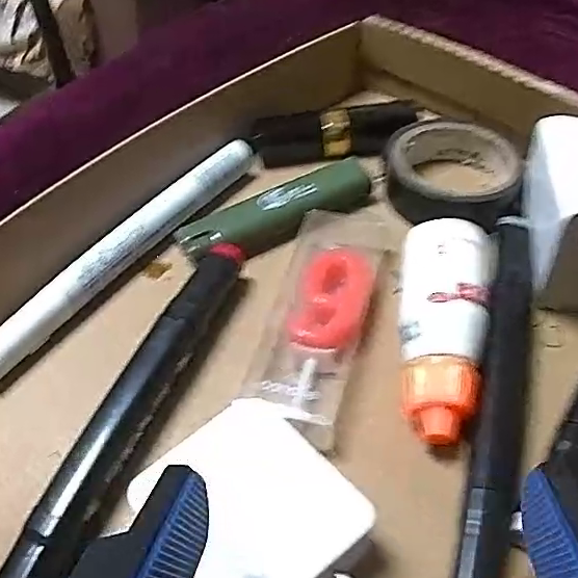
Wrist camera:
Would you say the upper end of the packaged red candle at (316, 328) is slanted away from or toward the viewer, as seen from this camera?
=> Away from the viewer
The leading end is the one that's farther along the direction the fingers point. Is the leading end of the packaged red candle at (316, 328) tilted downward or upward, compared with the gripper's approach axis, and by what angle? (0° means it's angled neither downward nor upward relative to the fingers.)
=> Upward by 39 deg
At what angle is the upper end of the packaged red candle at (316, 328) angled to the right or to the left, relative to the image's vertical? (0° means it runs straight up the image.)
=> To the right by 17 deg
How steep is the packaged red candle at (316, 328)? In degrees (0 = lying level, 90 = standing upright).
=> 2 deg
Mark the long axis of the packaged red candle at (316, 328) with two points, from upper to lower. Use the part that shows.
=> (350, 216) and (283, 440)
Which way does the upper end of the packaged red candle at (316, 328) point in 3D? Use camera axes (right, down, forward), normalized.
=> (0.27, -0.77, 0.58)
